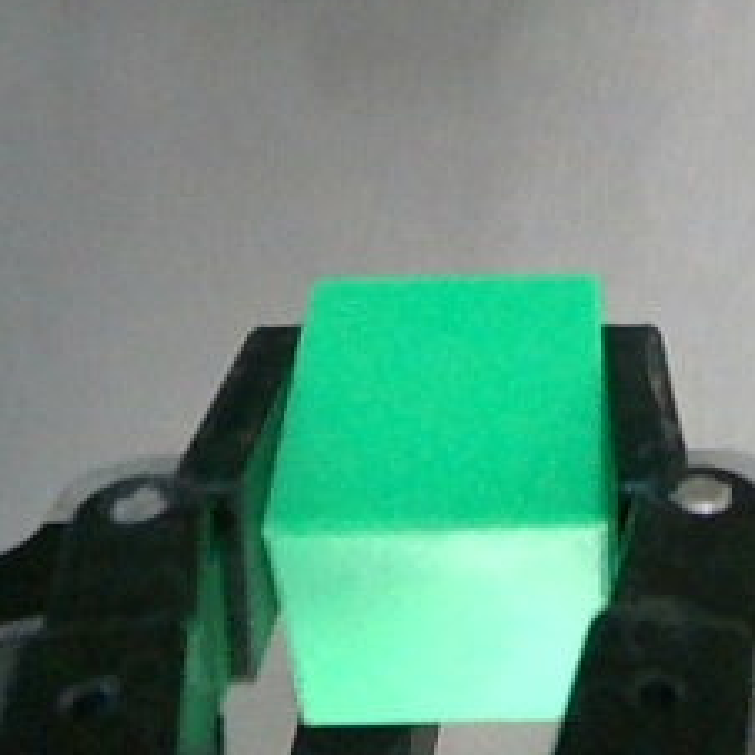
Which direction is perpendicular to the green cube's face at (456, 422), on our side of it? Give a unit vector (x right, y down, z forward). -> [-0.07, -0.65, -0.75]
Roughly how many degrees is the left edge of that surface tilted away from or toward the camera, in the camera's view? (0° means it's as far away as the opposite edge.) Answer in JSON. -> {"direction": "away", "degrees": 2}
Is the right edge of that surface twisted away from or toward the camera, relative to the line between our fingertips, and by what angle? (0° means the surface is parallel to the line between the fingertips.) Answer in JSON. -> {"direction": "away", "degrees": 1}
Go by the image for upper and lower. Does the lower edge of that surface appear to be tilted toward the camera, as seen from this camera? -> yes
